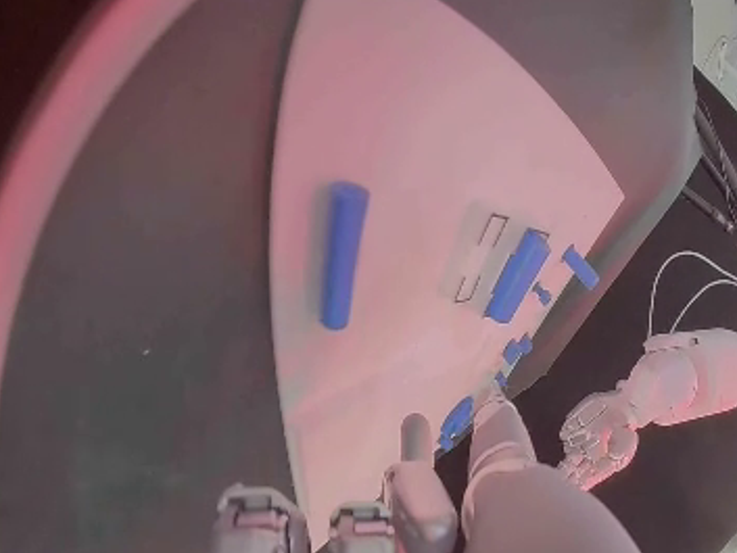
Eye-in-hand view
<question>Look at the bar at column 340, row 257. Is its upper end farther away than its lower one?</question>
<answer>no</answer>
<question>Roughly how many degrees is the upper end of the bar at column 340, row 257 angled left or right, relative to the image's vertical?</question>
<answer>right by 6°</answer>
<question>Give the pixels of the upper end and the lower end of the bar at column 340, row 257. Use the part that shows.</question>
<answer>column 350, row 182 and column 335, row 330</answer>
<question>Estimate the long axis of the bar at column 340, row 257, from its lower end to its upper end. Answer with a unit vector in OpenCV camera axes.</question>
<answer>[0.14, -0.88, -0.45]</answer>
